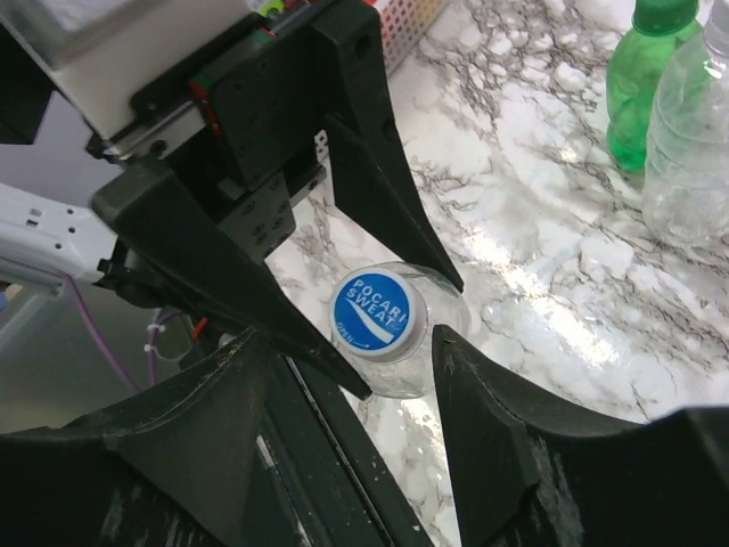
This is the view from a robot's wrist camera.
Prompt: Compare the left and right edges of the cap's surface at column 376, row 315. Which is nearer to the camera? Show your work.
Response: Normal (right, down, forward): (-0.21, -0.23, -0.95)
Result: Right.

